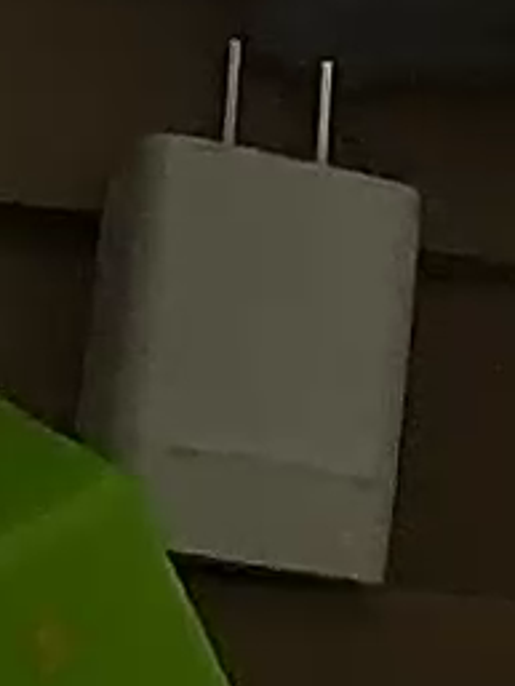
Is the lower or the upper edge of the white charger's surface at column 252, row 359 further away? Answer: Upper.
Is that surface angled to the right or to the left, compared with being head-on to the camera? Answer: Right.
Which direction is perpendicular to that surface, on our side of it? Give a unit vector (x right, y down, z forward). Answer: x=0.35, y=-0.18, z=-0.92
